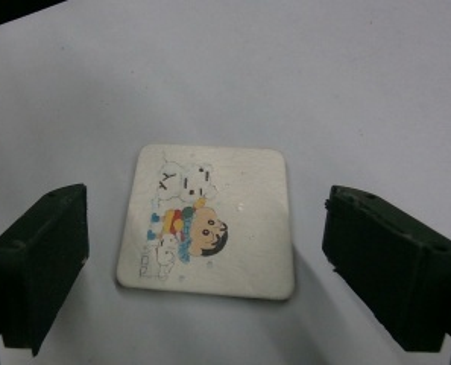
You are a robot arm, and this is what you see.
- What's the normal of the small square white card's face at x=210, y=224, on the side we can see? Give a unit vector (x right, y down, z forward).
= [0.04, -0.49, -0.87]
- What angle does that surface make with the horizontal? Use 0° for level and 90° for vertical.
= 1°
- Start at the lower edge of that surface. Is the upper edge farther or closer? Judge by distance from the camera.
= farther
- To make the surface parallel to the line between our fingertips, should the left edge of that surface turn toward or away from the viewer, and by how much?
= turn it toward the viewer by 5°
